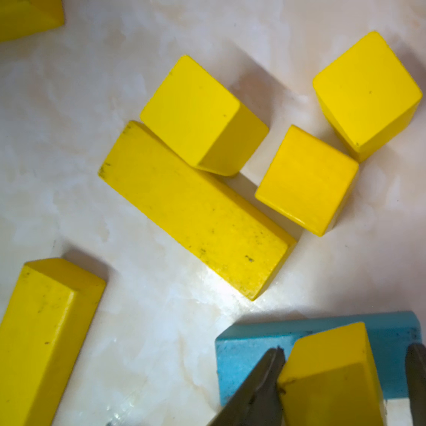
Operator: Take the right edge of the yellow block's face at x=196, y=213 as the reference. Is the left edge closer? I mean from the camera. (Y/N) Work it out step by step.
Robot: Normal (right, down, forward): [-0.53, 0.00, -0.85]
Result: N
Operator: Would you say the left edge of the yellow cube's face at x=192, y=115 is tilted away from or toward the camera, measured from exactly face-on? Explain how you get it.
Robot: Normal (right, down, forward): [-0.53, 0.01, -0.85]
Result: Away.
